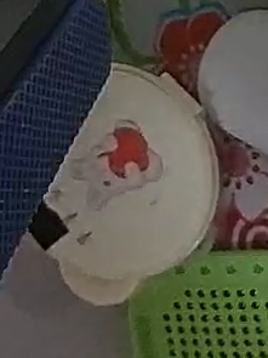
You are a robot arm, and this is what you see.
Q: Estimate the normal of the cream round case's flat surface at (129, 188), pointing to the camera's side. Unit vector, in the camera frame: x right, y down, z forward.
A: x=-0.39, y=0.01, z=-0.92
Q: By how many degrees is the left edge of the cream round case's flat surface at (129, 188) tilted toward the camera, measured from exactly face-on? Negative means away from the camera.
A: -23
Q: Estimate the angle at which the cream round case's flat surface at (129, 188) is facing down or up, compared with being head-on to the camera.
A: Down by 2°
